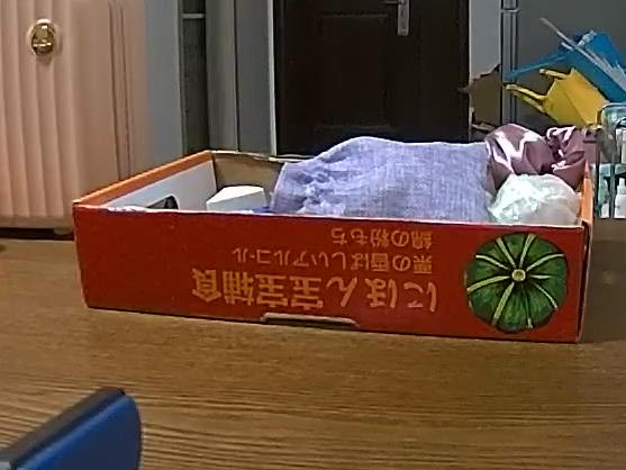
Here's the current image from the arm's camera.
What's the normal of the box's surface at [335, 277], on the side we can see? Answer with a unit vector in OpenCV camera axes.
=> x=-0.29, y=0.30, z=-0.91
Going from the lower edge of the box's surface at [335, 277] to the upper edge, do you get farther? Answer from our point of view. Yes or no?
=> no
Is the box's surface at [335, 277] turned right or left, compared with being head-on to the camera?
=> left
